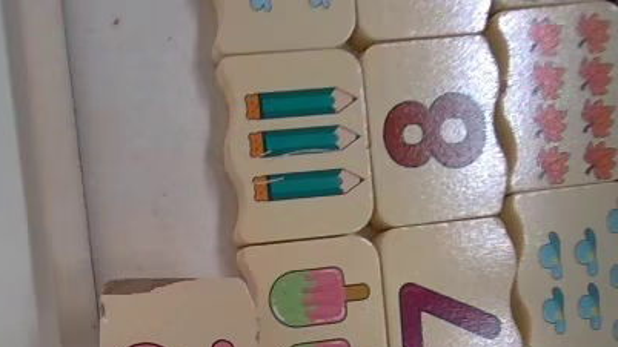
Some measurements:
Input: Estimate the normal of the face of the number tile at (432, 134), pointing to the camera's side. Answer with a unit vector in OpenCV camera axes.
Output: [0.35, -0.23, -0.91]
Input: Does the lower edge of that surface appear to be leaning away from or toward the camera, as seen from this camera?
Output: toward the camera
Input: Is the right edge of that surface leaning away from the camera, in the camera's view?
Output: yes
